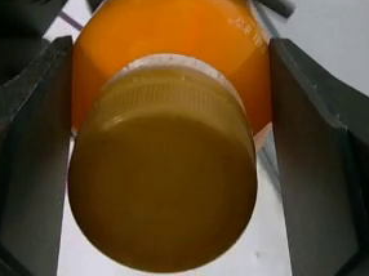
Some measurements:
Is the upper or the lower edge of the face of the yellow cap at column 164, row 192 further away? Lower
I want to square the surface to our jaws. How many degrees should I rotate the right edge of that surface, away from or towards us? 0 deg
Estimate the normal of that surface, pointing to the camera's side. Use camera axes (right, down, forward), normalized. x=0.01, y=0.43, z=-0.90
